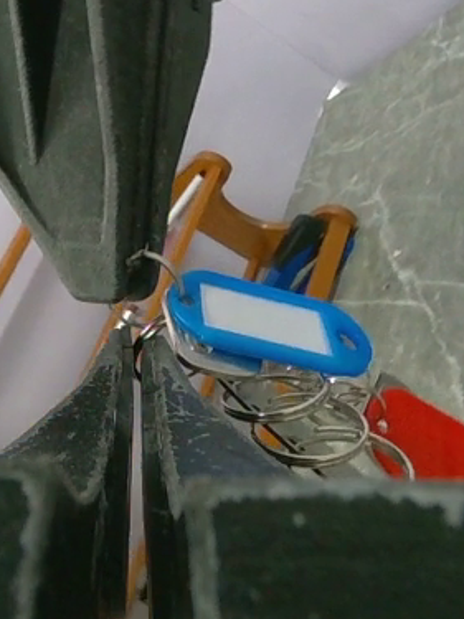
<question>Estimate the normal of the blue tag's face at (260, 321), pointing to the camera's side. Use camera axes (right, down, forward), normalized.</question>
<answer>(0.36, -0.66, -0.66)</answer>
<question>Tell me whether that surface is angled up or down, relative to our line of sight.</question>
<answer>Up.</answer>
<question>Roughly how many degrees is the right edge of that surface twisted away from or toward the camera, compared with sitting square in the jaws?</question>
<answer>17 degrees away from the camera.</answer>
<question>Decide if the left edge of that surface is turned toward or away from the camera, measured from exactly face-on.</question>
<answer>Toward the camera.</answer>
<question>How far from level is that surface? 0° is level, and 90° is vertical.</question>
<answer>75 degrees.</answer>
